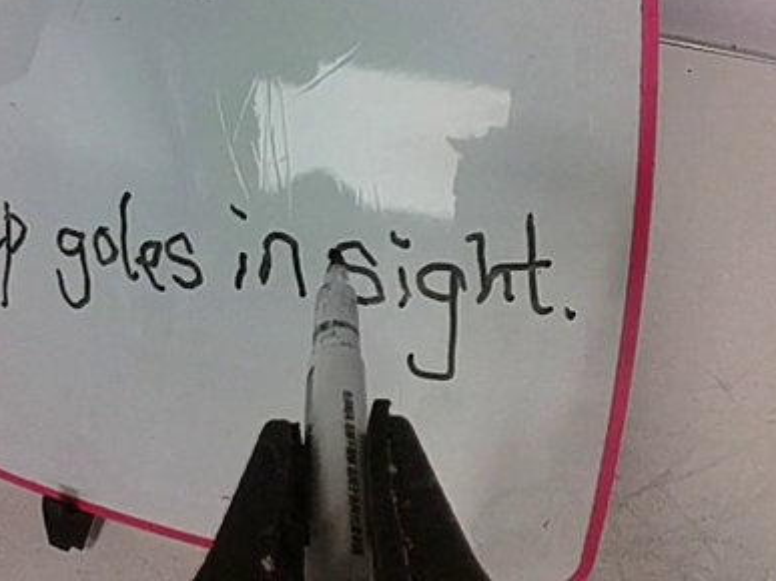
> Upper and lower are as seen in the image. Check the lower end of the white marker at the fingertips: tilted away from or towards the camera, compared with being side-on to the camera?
Towards.
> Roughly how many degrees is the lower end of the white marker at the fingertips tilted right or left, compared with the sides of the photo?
Left by 1 deg.
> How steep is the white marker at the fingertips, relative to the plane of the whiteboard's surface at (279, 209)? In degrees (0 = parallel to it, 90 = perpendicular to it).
71 deg.
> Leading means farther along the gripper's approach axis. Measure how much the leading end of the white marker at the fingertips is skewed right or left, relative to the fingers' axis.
Right by 1 deg.
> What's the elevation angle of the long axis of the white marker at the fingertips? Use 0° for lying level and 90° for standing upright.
26 deg.
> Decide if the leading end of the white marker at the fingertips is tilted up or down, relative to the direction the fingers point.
Down.
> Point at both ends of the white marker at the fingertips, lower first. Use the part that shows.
(334, 580) and (337, 263)
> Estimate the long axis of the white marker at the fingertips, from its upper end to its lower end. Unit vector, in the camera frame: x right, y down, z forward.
[0.06, 0.48, -0.87]
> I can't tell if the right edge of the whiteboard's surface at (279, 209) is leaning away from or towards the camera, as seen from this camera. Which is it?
Towards.
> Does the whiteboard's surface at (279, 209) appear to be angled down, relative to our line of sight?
Yes.
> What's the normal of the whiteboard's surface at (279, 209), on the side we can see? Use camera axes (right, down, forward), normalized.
[-0.22, 0.33, -0.92]
